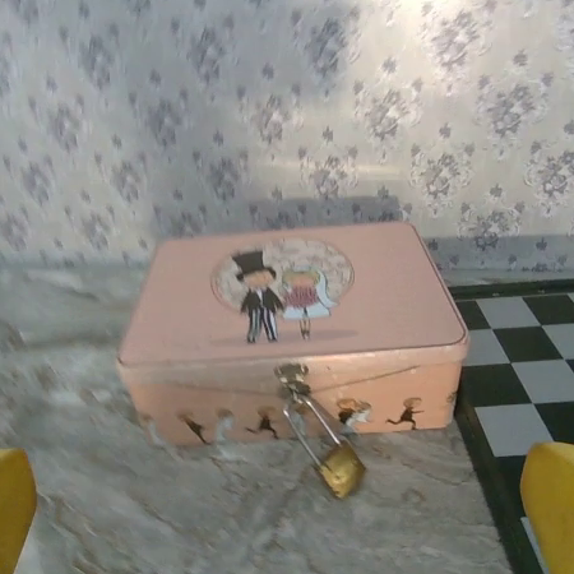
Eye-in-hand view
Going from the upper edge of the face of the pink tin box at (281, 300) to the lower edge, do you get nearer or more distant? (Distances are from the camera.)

nearer

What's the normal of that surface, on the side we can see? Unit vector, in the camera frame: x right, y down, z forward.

(-0.07, -0.81, -0.58)

